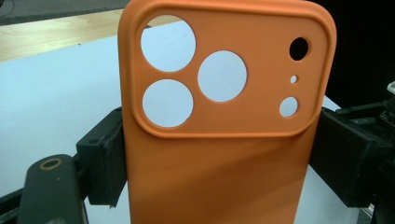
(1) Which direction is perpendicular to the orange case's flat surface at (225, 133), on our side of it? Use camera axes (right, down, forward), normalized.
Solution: x=0.11, y=0.31, z=-0.94
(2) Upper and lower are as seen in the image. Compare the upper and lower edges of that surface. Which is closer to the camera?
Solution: Upper.
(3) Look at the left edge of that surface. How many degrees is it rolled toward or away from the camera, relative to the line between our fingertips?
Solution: Toward by 6°.
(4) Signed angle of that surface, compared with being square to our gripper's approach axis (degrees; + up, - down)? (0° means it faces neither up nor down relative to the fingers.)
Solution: -1
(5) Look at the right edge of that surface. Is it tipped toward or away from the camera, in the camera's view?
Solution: Away.
